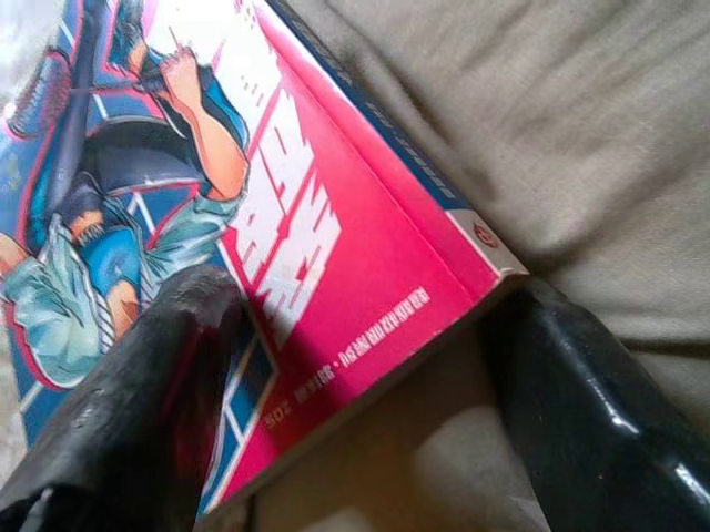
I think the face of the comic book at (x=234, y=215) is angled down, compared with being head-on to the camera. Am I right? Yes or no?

No

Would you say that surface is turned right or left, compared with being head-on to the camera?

Left

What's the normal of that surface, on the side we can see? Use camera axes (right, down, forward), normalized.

(-0.53, -0.14, -0.83)

